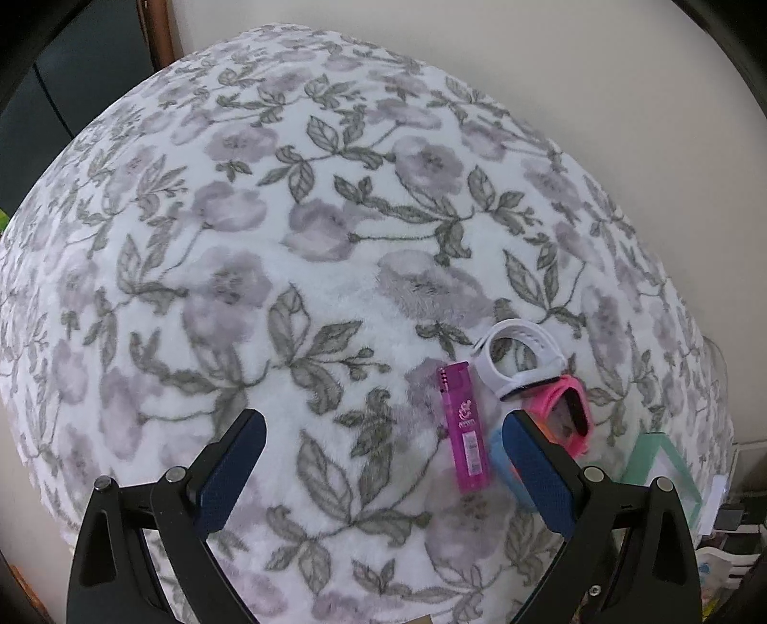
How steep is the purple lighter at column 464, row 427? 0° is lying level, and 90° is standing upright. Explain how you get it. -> Ends: upper column 450, row 364; lower column 476, row 490
Axis, lower to upper (right, down, forward): x=-0.21, y=-0.94, z=0.26
Up: x=0.14, y=-0.30, z=-0.94
Result: 0°
